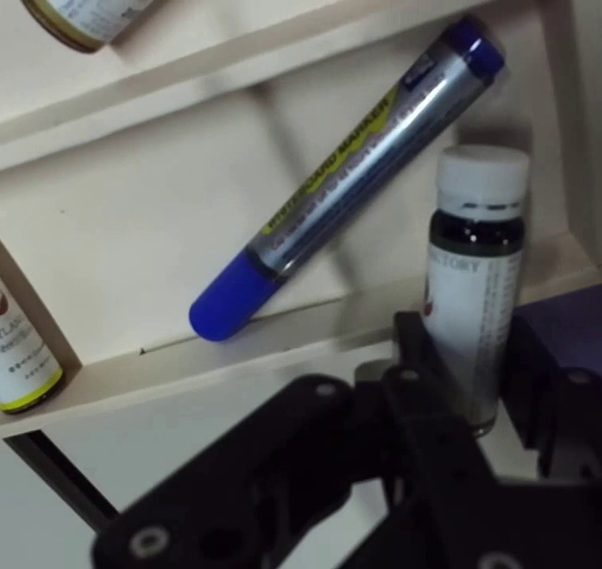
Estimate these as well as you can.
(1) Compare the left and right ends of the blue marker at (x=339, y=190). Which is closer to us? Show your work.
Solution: Ends: left (x=196, y=331); right (x=493, y=39)
Axis, right to left (right, down, forward): x=-0.66, y=0.61, z=0.44
Result: right
